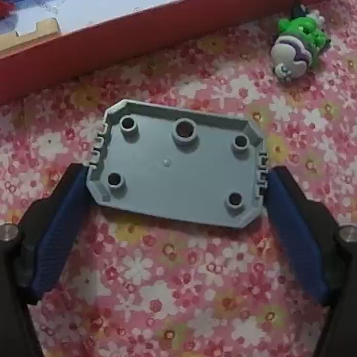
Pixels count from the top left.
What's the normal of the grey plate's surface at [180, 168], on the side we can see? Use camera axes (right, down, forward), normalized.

(0.02, -0.25, -0.97)

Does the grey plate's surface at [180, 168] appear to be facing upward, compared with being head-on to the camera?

Yes.

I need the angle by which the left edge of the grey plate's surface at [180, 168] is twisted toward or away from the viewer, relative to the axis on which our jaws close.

0 deg.

